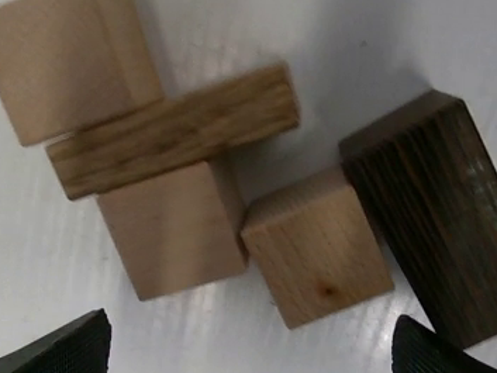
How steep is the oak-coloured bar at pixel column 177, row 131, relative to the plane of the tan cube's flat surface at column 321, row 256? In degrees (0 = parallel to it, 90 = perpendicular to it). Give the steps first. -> Ends: left column 57, row 176; right column 293, row 88
Axis, right to left (right, down, forward): [-0.93, 0.32, 0.15]
Other normal: [-0.08, 0.22, -0.97]
Result: 0°
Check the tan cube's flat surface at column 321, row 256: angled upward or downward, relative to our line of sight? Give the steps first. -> Normal (right, down, forward): [-0.08, 0.22, -0.97]
Result: Downward
